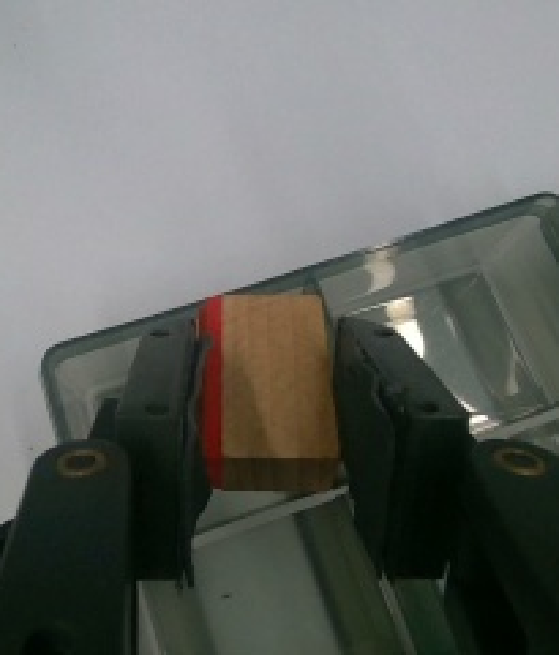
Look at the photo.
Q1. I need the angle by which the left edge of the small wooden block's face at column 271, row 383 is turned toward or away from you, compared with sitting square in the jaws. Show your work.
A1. Normal (right, down, forward): (0.09, -0.52, -0.85)
Line between the fingertips: (0.99, 0.01, 0.11)
Result: 1 degree away from me.

